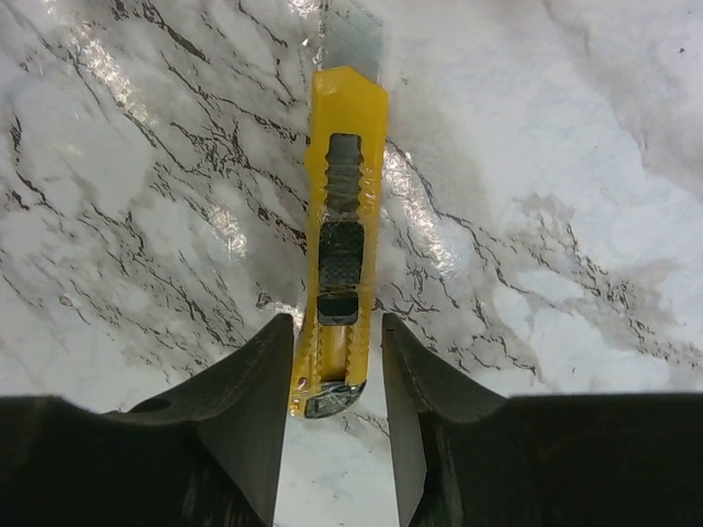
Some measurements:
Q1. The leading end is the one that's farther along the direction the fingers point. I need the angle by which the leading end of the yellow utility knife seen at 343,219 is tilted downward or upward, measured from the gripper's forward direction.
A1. up by 58°

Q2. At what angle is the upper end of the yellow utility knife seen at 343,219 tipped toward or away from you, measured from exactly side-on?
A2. toward by 14°

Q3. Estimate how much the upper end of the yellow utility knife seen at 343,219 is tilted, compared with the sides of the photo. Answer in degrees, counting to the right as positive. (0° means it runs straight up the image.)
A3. 3

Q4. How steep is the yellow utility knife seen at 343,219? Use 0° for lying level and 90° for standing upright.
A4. 7°

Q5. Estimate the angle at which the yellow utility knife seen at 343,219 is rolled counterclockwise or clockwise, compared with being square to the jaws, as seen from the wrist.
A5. CW by 5°

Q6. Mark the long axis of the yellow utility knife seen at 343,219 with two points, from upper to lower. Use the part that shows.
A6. 356,1 and 332,419

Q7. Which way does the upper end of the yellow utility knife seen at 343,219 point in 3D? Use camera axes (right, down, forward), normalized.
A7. (0.06, -0.95, -0.29)

